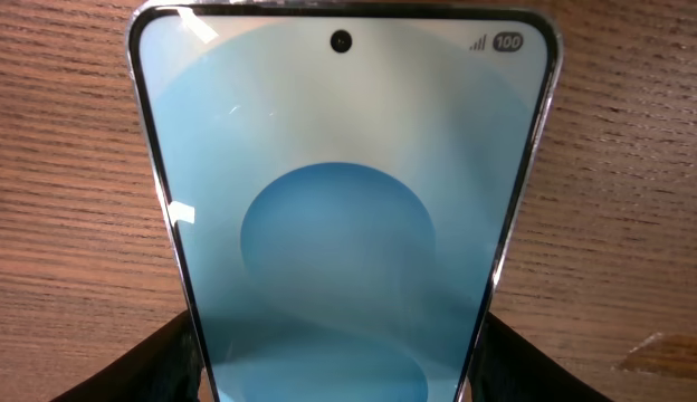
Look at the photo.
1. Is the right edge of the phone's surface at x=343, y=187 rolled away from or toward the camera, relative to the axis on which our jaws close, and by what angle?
0 degrees.
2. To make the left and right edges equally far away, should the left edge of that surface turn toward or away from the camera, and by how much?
0 degrees.
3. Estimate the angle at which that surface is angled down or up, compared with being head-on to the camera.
23 degrees down.
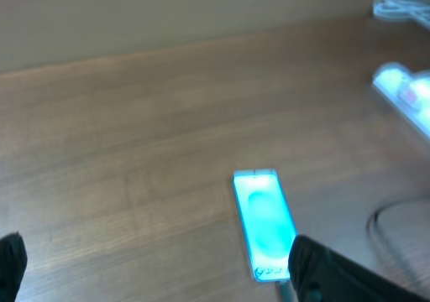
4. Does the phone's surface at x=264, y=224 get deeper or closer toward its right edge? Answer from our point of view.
Deeper.
